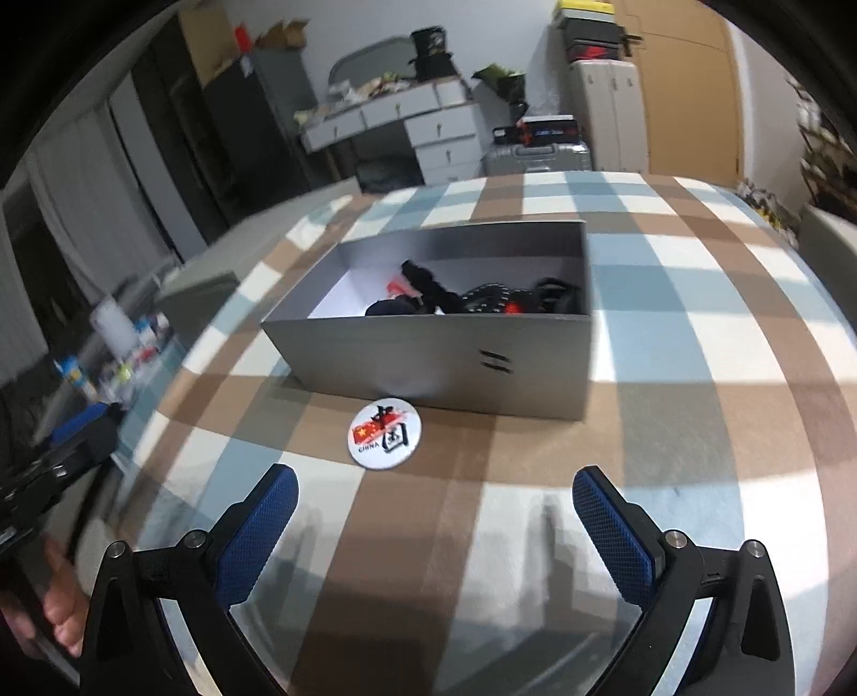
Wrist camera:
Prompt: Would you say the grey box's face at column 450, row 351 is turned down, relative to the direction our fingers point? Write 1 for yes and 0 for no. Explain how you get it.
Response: Normal (right, down, forward): x=-0.32, y=0.68, z=-0.66
Fingers: x=0.02, y=-0.19, z=0.98
Result: 1

